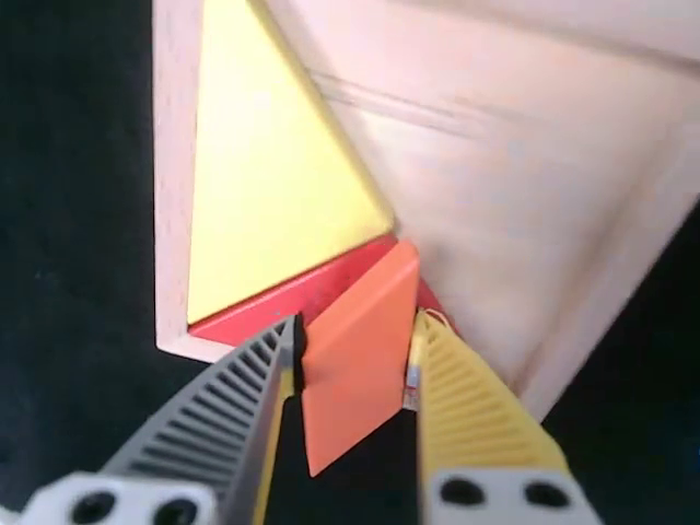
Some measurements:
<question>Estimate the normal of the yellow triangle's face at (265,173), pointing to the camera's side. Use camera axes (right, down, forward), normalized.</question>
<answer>(-0.11, 0.55, -0.83)</answer>
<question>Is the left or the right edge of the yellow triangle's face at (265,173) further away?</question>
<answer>Left</answer>
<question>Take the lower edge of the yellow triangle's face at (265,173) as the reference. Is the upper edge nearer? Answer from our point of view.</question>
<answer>Yes</answer>
